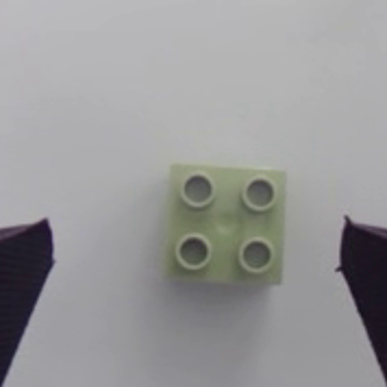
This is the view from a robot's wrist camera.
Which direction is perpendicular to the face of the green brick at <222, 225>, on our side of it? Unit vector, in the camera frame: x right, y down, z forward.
(0.00, -0.09, -1.00)
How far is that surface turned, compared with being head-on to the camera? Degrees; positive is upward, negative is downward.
2
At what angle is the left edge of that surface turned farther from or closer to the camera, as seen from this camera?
4° closer
